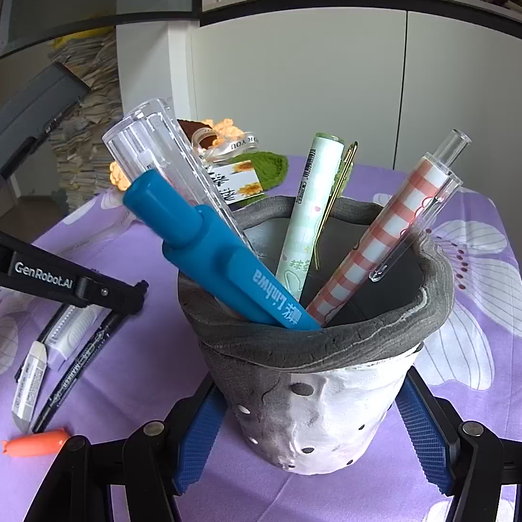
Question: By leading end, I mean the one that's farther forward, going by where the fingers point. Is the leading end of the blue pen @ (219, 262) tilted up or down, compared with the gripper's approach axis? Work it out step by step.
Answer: Ends: right (310, 339); left (132, 182)
Axis, left to right (right, down, forward): (0.54, 0.55, 0.63)
Fingers: (0.17, -0.15, 0.97)
Result: Down.

